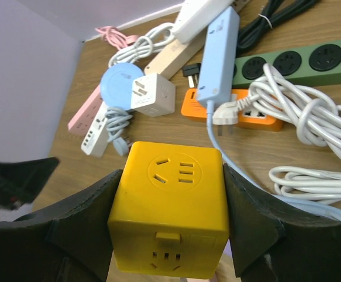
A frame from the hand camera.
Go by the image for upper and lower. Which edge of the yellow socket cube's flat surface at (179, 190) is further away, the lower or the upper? upper
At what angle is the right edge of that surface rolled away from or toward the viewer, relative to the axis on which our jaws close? away by 5 deg
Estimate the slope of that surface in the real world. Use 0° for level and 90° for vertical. 48 deg
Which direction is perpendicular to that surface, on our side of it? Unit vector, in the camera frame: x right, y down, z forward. x=0.03, y=-0.74, z=-0.67
